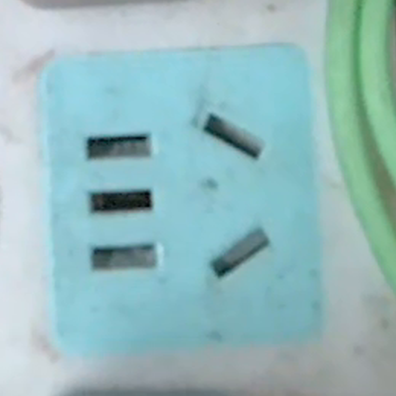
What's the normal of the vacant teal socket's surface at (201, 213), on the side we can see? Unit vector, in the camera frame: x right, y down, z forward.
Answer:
(0.07, 0.04, -1.00)
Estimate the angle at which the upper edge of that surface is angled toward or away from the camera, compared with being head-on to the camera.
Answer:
Toward the camera by 3°
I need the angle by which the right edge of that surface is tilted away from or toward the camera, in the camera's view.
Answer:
Away from the camera by 4°
